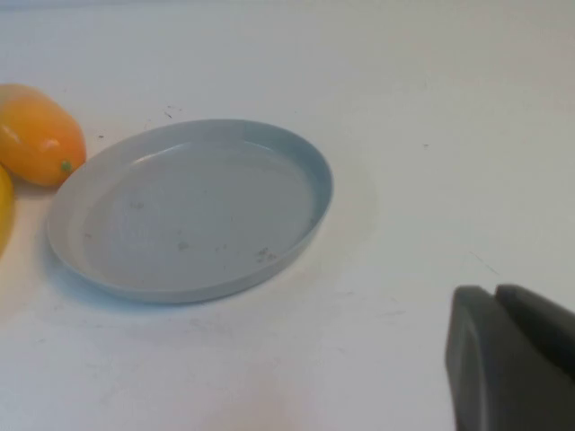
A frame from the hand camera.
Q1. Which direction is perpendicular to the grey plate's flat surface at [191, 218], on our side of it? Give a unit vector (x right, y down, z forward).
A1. [-0.09, -0.75, -0.65]

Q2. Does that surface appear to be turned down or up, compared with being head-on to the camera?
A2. up

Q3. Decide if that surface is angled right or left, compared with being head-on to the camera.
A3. left

